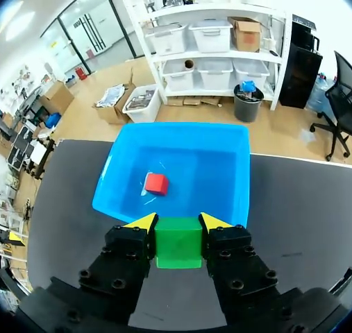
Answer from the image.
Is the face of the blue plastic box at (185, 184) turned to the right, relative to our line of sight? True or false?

False

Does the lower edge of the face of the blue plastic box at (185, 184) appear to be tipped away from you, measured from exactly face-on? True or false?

False

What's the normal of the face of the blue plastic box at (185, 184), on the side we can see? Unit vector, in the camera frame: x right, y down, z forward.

[-0.26, -0.41, -0.88]

